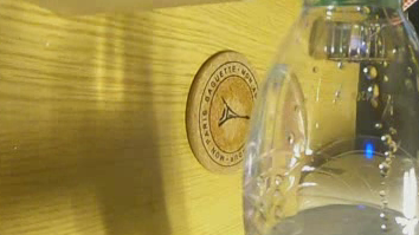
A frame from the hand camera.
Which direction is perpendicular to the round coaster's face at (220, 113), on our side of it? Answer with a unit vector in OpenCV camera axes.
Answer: x=0.76, y=-0.07, z=-0.65
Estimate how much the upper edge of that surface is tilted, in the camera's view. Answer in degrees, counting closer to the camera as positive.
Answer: -7
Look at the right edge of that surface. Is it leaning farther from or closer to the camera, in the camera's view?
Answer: Farther from the camera
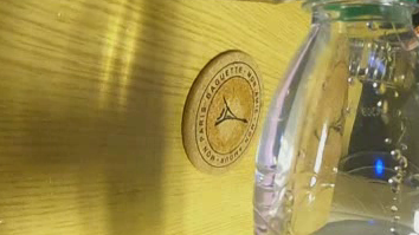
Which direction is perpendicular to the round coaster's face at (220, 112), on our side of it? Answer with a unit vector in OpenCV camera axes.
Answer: x=0.78, y=0.06, z=-0.62
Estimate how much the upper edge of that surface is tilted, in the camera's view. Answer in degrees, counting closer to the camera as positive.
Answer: 5
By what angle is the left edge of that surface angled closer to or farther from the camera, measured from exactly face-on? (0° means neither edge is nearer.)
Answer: 53° closer to the camera
